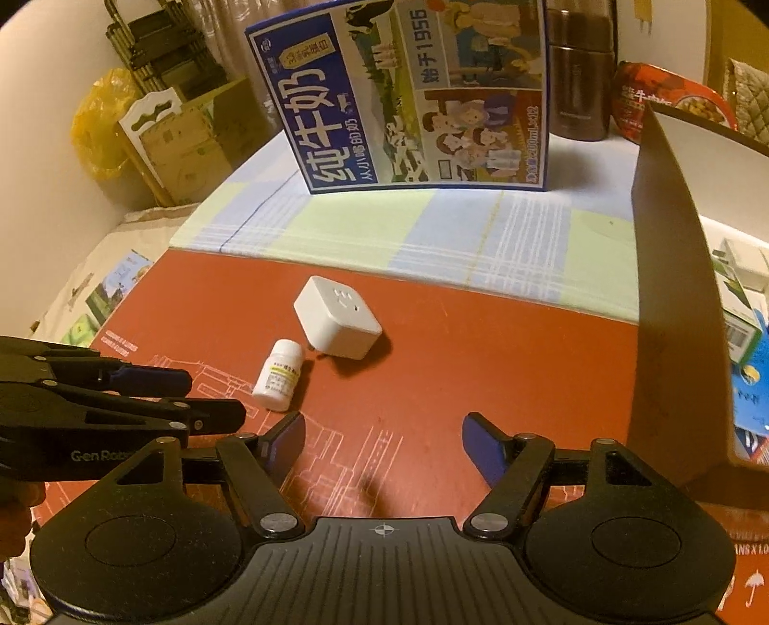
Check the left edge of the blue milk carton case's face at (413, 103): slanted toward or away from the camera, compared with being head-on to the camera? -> away from the camera
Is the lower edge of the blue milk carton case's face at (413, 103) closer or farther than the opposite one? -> farther
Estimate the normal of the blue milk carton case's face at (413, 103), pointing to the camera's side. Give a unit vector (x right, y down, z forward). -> [-0.23, 0.79, -0.57]
